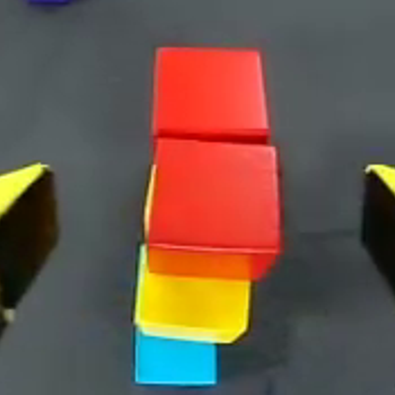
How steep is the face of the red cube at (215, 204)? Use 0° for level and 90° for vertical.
5 degrees.
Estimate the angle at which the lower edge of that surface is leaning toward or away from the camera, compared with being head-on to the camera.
19 degrees toward.
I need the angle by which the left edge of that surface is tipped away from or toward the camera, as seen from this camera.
0 degrees.
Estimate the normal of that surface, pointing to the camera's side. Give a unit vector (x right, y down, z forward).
[-0.02, -0.33, -0.94]
